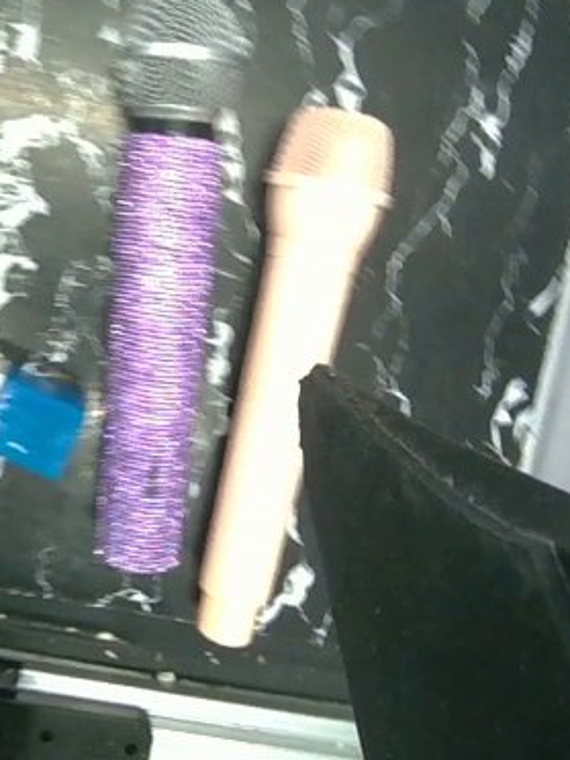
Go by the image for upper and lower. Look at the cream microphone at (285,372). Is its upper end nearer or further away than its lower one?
nearer
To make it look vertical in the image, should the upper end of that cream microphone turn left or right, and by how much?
turn it 14 deg left
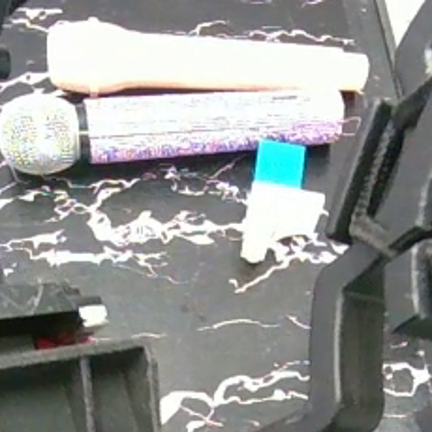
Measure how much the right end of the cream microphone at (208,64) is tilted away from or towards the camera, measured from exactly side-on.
11 deg away from the camera
